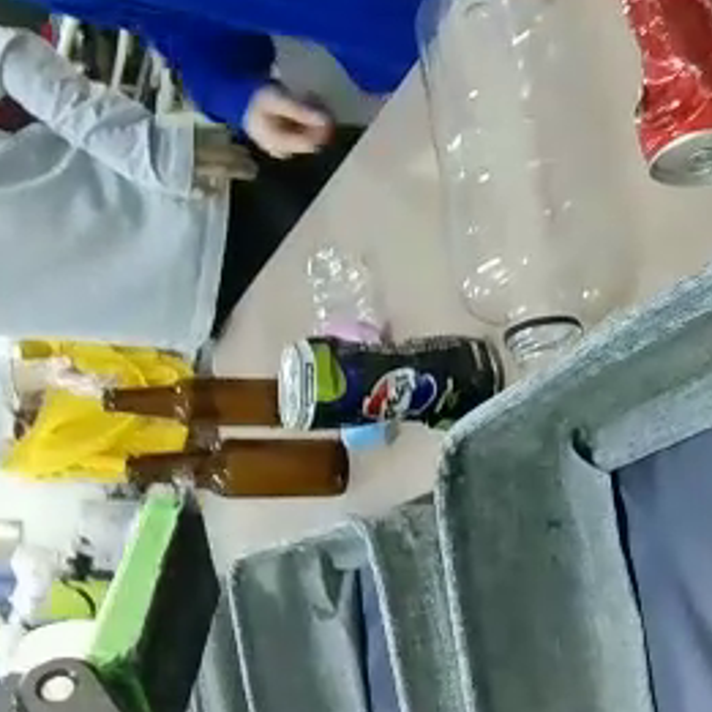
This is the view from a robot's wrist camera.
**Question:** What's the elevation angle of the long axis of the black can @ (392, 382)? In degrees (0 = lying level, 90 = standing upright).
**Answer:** 84°

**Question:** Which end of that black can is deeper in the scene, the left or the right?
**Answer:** right

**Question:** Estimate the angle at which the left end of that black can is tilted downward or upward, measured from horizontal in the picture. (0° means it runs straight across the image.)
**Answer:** 4° down

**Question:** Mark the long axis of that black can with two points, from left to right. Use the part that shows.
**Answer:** (280, 388) and (503, 374)

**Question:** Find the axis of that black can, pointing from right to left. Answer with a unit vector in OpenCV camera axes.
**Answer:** (-0.95, 0.05, -0.31)

